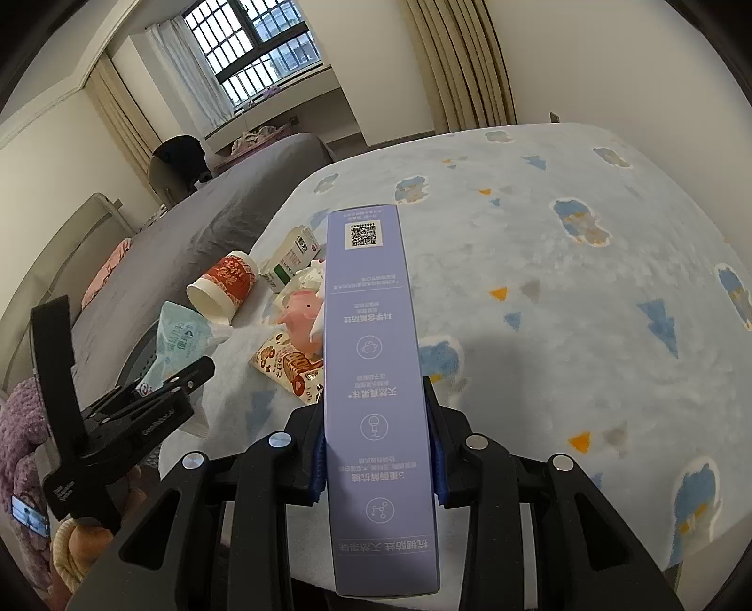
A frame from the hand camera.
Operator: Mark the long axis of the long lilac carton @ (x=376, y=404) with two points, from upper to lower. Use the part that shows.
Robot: (x=365, y=206) and (x=389, y=597)
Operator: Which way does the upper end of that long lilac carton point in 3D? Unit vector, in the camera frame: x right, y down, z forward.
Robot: [-0.06, -0.87, 0.49]
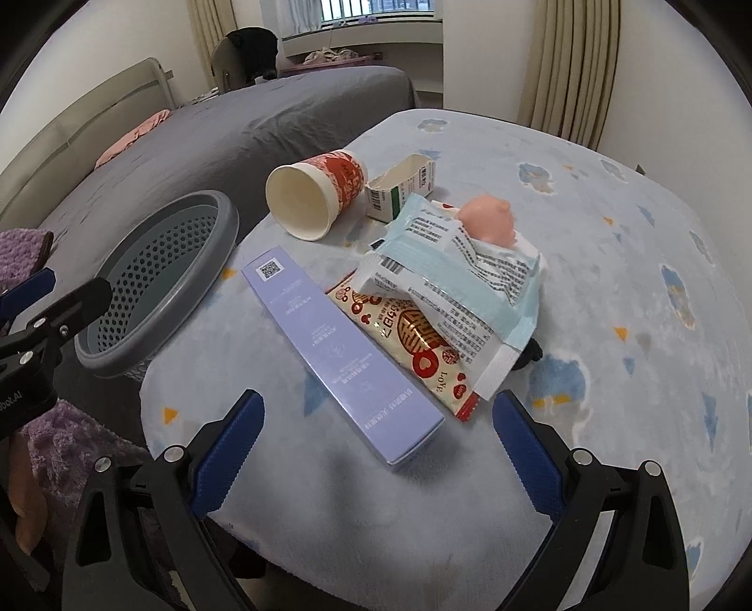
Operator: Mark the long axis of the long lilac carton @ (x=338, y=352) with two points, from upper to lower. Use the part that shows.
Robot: (x=259, y=254) and (x=422, y=446)
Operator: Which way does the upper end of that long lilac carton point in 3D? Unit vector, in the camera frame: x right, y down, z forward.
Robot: [-0.63, -0.60, 0.50]
